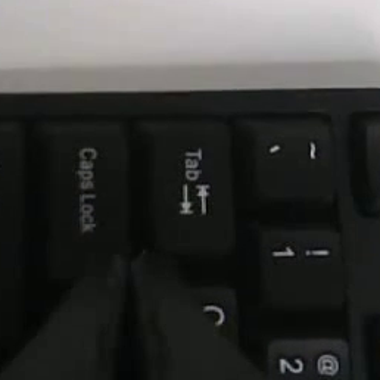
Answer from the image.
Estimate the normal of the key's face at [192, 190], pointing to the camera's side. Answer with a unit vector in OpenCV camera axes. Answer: (0.13, -0.15, -0.98)
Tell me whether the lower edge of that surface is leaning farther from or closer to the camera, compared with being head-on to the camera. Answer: Closer
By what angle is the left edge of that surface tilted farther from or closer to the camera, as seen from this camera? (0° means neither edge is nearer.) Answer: Closer by 8 degrees
